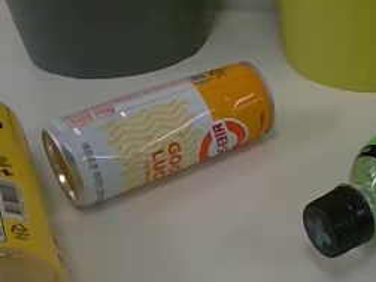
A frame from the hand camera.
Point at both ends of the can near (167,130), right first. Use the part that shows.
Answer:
(268,89) and (55,175)
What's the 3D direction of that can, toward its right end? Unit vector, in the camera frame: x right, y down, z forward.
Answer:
(0.86, -0.38, 0.35)
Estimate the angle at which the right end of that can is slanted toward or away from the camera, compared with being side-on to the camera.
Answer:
20 degrees away
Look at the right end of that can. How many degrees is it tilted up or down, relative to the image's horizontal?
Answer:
22 degrees up
